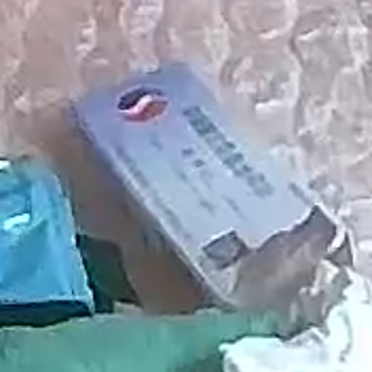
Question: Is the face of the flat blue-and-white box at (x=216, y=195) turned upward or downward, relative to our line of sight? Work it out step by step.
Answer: Normal (right, down, forward): x=-0.20, y=-0.69, z=-0.70
Result: Up

